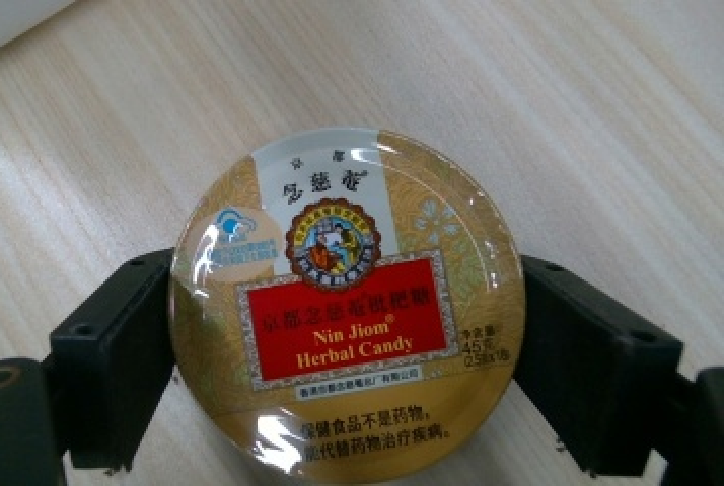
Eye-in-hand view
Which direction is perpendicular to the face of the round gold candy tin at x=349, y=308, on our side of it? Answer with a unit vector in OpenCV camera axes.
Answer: (0.13, -0.05, -0.99)
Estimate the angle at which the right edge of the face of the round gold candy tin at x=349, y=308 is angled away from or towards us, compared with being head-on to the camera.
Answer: Away by 6°.
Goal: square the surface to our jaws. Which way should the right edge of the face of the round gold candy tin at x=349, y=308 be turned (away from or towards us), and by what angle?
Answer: Turn it away from us by 2°.
